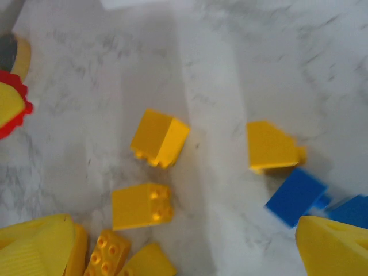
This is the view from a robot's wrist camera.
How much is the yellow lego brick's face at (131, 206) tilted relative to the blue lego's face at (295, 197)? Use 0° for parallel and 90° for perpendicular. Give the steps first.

Normal (right, down, forward): (-0.43, -0.25, -0.87)
Other normal: (-0.44, -0.27, -0.85)
Result: 2°.

